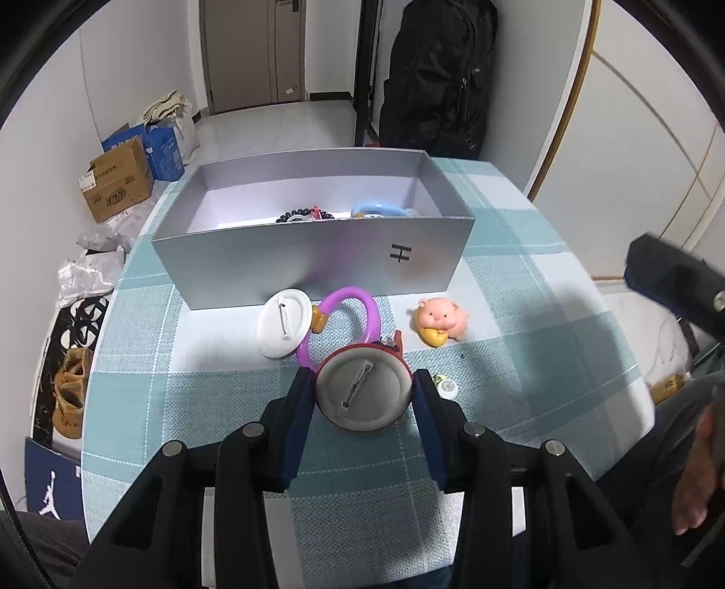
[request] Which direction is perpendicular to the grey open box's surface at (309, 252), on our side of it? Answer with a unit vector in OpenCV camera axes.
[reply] x=0.14, y=0.77, z=-0.62
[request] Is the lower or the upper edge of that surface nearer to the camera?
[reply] upper
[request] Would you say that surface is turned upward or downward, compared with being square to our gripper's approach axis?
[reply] down
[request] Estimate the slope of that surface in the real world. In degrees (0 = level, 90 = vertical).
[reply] 89 degrees
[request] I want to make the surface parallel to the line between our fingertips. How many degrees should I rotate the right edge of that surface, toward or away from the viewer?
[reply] turn it 8 degrees toward the viewer
